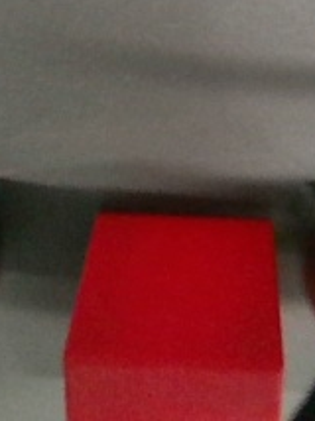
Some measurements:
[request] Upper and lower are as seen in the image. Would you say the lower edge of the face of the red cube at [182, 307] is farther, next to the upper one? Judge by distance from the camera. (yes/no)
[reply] No
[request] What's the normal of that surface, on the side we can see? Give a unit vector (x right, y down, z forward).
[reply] x=0.00, y=-0.78, z=-0.62
